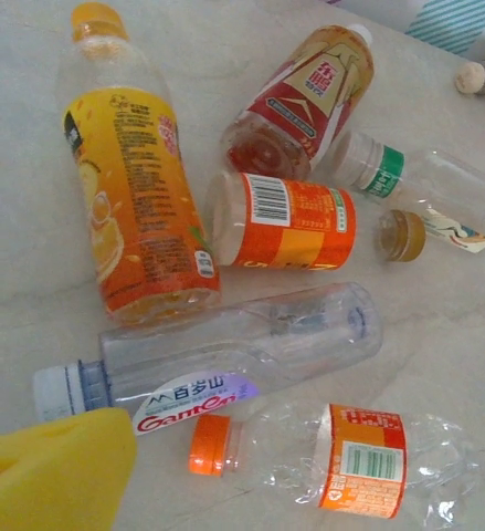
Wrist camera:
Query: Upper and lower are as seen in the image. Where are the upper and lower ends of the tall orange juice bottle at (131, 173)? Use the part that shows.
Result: (92, 2) and (164, 315)
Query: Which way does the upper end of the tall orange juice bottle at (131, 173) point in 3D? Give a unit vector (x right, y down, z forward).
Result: [-0.26, -0.91, 0.34]
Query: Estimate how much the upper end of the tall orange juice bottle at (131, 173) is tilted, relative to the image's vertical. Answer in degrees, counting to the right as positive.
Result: -13
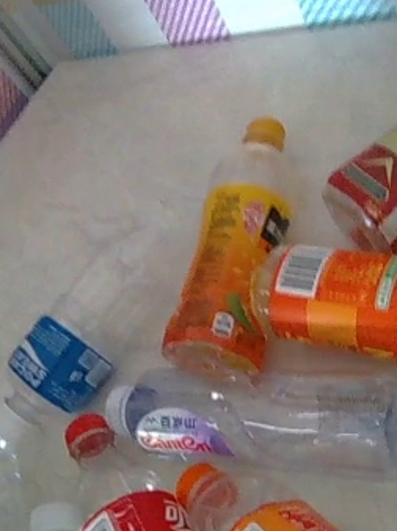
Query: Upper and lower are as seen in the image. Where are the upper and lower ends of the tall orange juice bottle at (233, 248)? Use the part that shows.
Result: (276, 119) and (193, 372)
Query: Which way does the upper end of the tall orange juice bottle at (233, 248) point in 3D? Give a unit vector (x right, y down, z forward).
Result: [0.28, -0.80, 0.53]
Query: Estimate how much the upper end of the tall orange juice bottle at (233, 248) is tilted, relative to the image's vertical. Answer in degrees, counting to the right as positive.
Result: 18
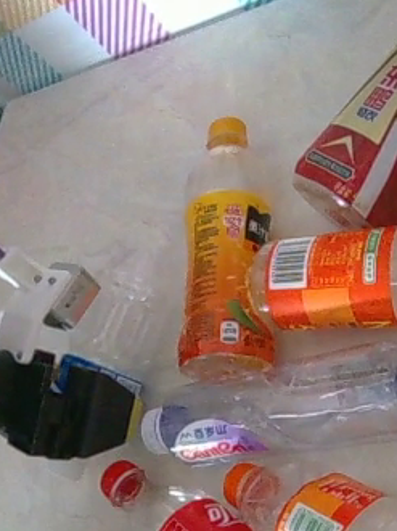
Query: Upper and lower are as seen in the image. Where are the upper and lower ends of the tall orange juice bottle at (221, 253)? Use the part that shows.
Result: (223, 118) and (219, 380)
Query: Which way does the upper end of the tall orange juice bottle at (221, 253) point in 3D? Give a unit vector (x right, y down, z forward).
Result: [0.02, -0.85, 0.53]
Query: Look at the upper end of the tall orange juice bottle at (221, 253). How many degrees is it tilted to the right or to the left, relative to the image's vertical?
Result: 1 deg to the right
